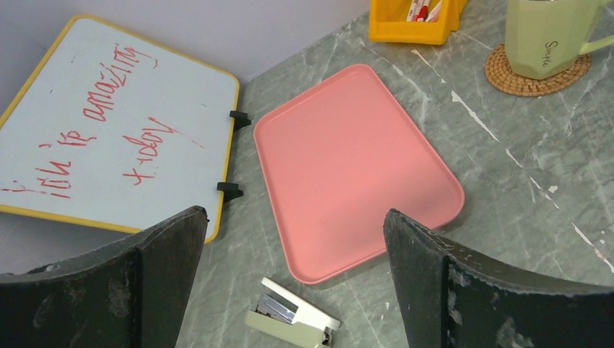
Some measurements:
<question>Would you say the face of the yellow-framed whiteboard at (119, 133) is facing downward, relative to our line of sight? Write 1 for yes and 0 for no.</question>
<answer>0</answer>
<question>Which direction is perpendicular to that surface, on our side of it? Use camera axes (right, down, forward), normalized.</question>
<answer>(0.52, -0.48, -0.71)</answer>
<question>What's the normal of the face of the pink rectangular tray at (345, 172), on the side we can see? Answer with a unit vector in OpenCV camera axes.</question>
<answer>(-0.41, -0.49, -0.77)</answer>
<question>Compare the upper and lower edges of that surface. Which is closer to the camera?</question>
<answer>lower</answer>
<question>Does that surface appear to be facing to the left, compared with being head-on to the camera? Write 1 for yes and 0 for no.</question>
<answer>1</answer>
